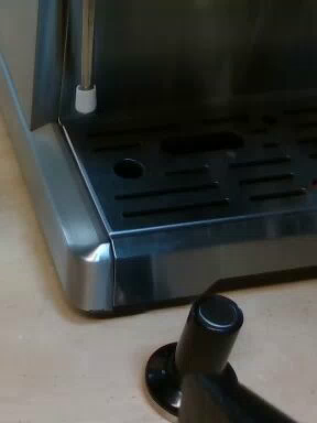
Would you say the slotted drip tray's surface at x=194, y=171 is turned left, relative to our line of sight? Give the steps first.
Normal (right, down, forward): x=0.19, y=-0.73, z=-0.66
Result: No.
